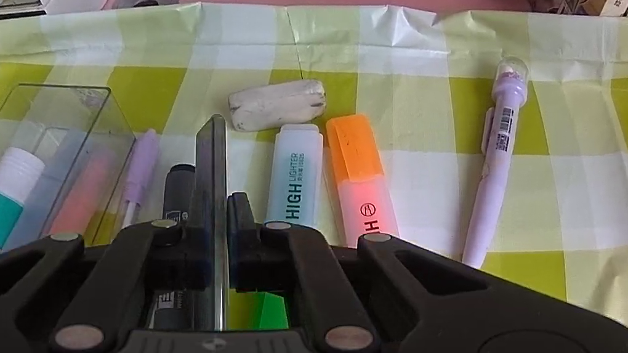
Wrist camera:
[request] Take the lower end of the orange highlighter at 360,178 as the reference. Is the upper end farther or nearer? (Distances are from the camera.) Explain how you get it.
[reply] Ends: upper 346,115; lower 372,242
Axis, lower to upper (right, down, forward): (-0.13, -0.85, 0.52)
Result: farther
